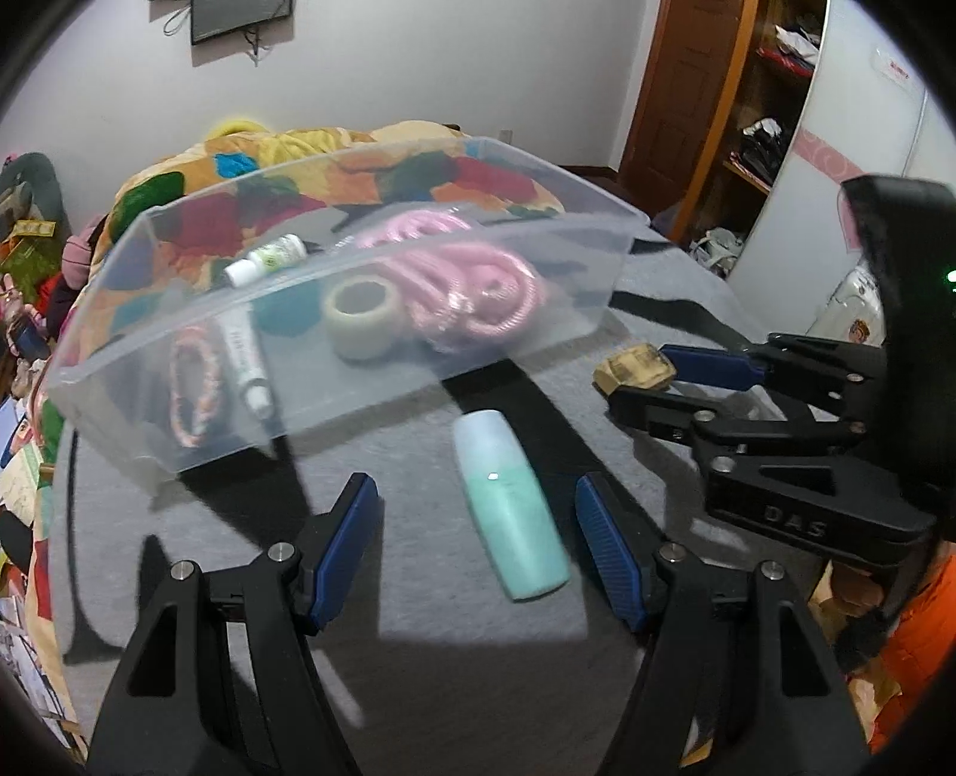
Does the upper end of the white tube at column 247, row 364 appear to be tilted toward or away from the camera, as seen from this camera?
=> toward the camera
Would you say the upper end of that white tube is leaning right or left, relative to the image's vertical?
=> left
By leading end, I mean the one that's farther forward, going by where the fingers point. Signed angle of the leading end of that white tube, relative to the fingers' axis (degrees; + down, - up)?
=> 57
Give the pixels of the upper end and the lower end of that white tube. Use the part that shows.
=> column 232, row 308 and column 265, row 419
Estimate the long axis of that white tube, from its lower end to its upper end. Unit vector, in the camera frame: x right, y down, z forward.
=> x=0.24, y=-0.64, z=-0.73
